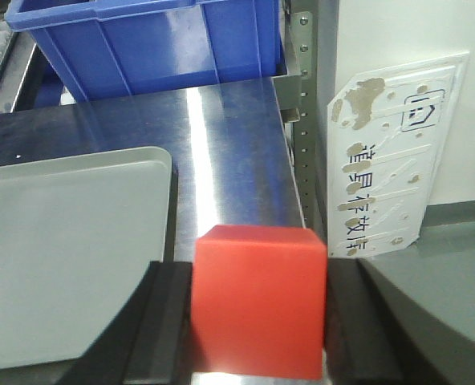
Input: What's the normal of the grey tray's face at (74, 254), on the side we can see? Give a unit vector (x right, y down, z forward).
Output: x=-0.13, y=-0.64, z=-0.76
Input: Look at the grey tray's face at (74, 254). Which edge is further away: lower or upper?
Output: upper
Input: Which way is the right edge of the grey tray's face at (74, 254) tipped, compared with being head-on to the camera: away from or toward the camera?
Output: toward
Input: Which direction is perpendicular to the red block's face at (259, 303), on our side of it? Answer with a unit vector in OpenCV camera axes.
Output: x=-0.05, y=0.06, z=-1.00
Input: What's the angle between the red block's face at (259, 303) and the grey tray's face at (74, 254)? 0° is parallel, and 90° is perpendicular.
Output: 43 degrees
